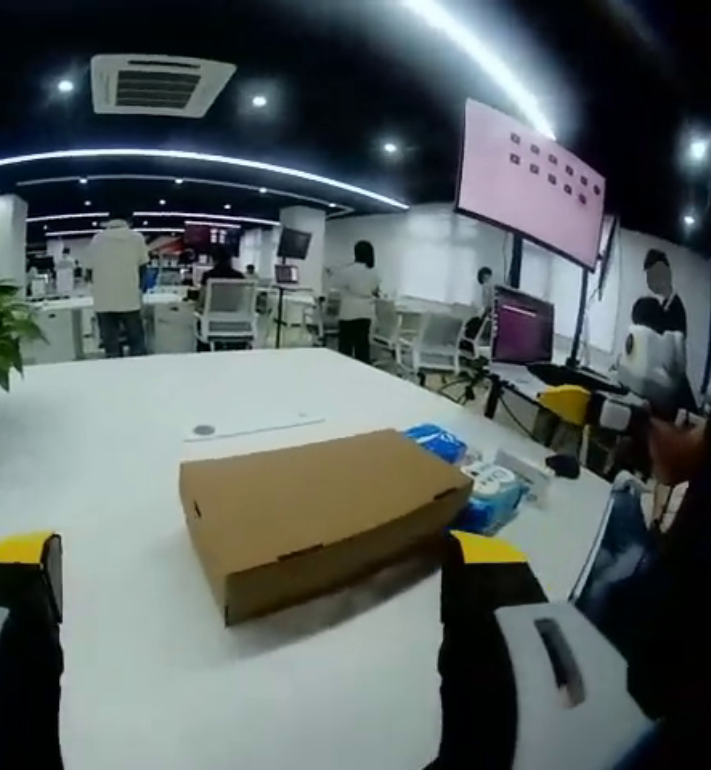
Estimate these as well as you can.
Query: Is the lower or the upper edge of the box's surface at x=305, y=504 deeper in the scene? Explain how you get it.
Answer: Normal (right, down, forward): x=0.15, y=-0.94, z=-0.30
Result: the upper edge
